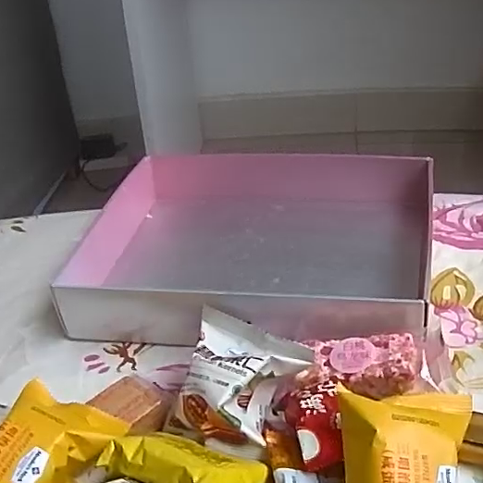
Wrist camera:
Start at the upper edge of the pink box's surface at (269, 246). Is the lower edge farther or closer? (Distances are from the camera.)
Closer
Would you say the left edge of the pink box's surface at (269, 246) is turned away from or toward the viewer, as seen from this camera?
Away
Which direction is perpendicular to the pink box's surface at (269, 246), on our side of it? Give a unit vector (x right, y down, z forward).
x=-0.12, y=-0.83, z=-0.55
